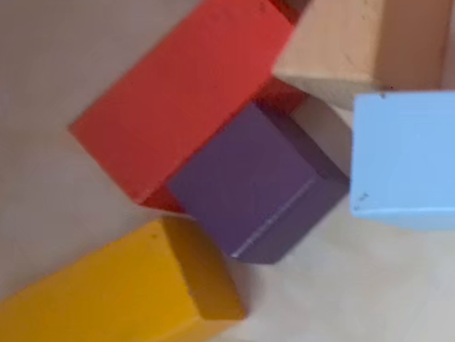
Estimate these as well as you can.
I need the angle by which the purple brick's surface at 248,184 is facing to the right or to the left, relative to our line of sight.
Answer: left by 39 degrees
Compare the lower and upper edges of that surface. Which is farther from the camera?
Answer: upper
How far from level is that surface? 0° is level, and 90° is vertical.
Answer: 2 degrees
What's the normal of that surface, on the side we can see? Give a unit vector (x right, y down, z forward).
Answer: (-0.63, -0.17, -0.76)
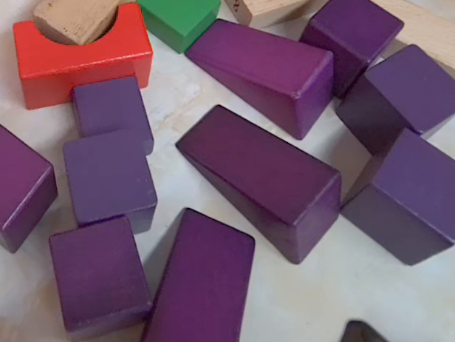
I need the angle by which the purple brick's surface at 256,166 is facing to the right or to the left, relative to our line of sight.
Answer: left by 7 degrees
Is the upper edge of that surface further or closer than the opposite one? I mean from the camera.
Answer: further
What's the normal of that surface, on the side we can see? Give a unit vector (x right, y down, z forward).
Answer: (-0.14, -0.51, -0.84)
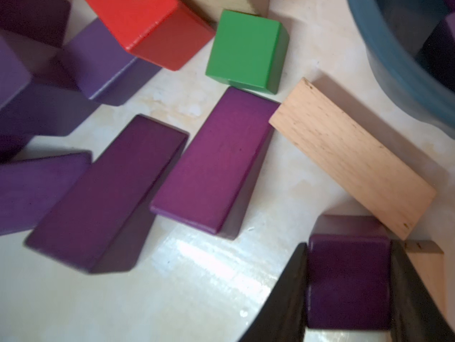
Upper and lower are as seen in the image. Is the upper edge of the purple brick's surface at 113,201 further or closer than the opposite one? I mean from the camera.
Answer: further
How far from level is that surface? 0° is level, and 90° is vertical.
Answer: 21 degrees
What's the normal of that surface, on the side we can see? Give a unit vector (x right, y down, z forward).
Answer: (-0.33, -0.30, -0.90)
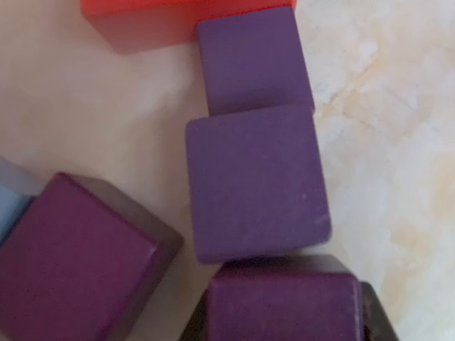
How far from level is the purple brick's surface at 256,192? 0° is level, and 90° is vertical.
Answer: 4 degrees
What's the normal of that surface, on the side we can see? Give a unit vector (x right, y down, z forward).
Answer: (-0.13, -0.15, -0.98)
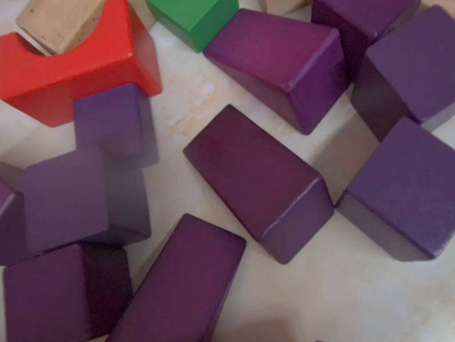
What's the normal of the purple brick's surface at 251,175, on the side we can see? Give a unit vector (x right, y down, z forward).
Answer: (-0.51, -0.43, -0.74)
